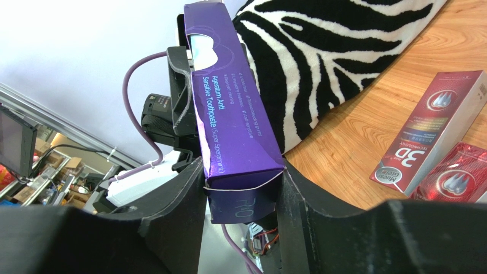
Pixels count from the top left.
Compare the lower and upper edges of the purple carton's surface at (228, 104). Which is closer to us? Lower.
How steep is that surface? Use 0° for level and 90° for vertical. 50°.
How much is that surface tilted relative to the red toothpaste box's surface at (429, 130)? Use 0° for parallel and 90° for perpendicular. 51°.
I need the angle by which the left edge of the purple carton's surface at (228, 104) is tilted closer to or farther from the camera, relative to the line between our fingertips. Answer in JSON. {"direction": "closer", "degrees": 1}
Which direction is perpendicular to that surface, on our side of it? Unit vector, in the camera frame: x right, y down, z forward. x=0.01, y=-0.64, z=-0.76
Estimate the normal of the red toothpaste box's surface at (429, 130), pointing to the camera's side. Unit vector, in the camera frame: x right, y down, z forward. x=-0.75, y=-0.53, z=-0.39
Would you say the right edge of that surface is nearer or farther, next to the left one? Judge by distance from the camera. Nearer.
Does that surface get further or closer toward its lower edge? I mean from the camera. Closer.
